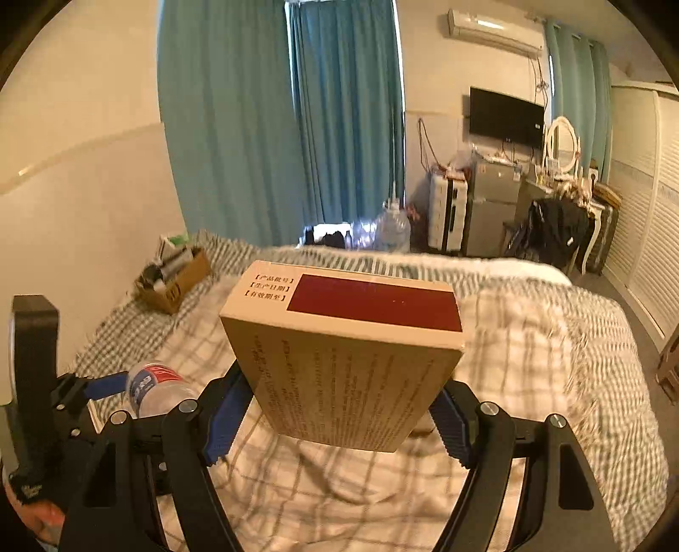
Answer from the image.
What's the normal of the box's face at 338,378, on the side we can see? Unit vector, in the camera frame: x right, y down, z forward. x=-0.17, y=0.58, z=-0.80
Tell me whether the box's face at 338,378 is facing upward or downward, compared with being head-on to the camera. down
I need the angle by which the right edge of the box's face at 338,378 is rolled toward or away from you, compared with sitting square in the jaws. 10 degrees toward
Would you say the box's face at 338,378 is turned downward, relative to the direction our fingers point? yes
